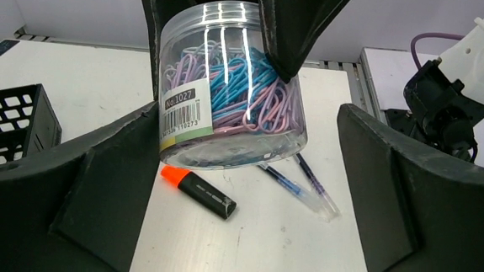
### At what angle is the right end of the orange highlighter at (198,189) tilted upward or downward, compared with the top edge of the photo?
Downward by 34 degrees

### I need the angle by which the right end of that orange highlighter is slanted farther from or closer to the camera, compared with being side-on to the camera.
Closer to the camera by 22 degrees

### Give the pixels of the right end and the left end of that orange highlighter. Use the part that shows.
(232,212) and (164,166)

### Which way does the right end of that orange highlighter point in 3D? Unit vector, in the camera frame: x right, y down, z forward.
(0.82, 0.45, -0.34)

